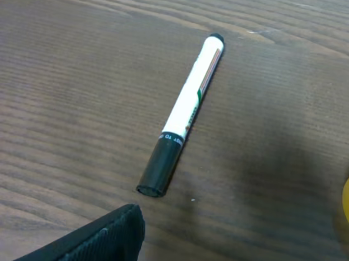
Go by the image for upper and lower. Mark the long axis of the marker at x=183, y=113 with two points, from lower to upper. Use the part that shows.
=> x=148, y=195 and x=218, y=34
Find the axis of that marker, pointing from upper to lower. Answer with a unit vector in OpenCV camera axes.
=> x=-0.34, y=0.83, z=-0.43
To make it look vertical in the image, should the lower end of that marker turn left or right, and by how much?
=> Turn it right by 23 degrees
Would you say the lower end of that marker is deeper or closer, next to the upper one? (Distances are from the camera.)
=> Closer
